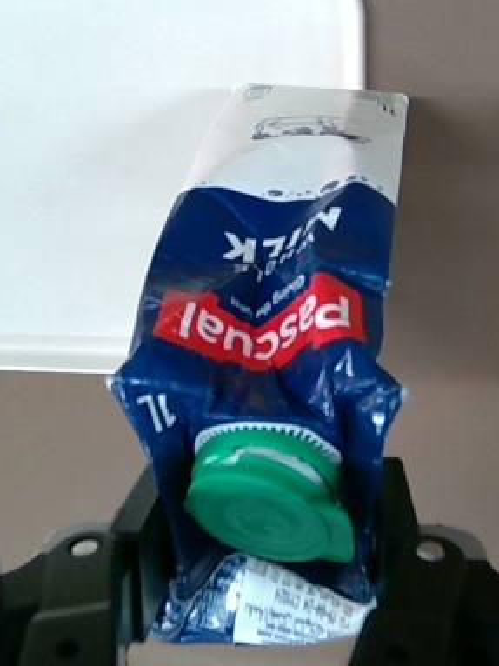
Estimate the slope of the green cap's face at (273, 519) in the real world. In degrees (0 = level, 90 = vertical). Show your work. Normal (right, down, forward): x=-0.23, y=0.66, z=-0.71
Up: x=-0.21, y=0.49, z=-0.84
Result: 12°.
